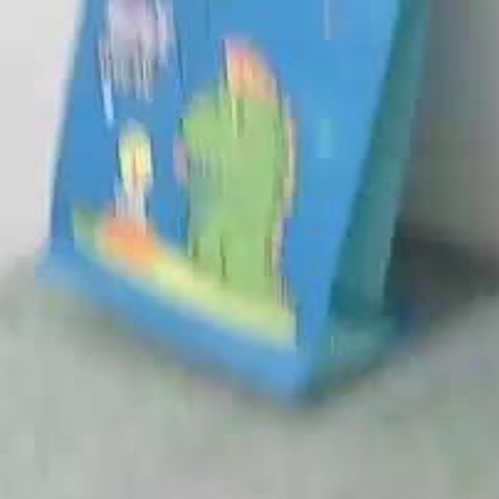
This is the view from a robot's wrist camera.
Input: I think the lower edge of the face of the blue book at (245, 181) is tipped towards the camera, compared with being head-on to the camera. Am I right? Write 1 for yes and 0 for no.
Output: 1
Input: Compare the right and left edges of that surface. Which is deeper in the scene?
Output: The left edge
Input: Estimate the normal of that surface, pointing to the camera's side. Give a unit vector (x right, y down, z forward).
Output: x=-0.73, y=-0.08, z=-0.68
